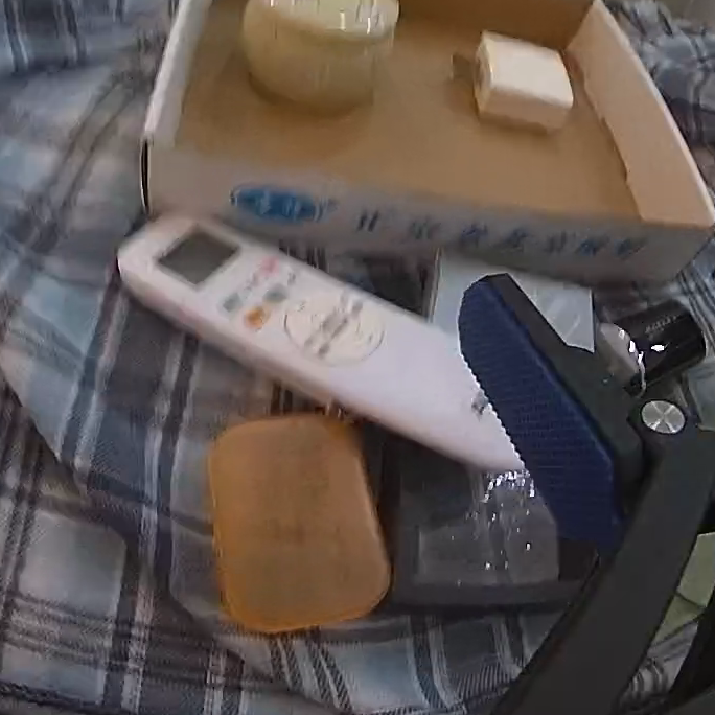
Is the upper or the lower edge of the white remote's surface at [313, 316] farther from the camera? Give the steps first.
Normal (right, down, forward): [0.18, -0.64, -0.75]
Result: upper
